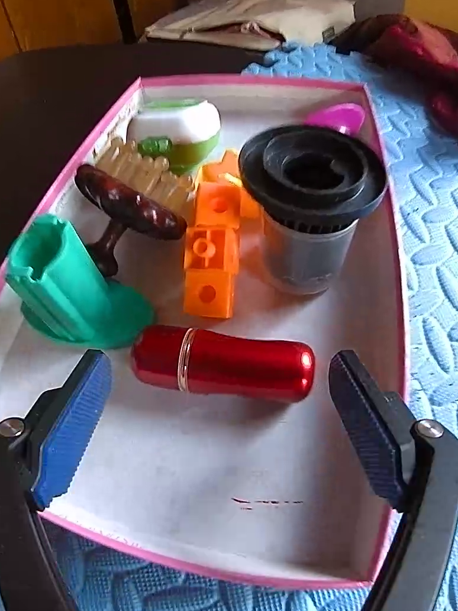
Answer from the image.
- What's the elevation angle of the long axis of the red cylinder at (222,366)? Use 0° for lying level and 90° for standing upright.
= 2 degrees
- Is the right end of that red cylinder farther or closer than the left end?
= closer
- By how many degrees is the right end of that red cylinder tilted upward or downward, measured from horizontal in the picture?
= 7 degrees down
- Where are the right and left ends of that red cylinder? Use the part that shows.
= (314,374) and (130,352)
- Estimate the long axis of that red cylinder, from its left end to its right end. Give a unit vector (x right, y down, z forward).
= x=0.99, y=0.09, z=-0.14
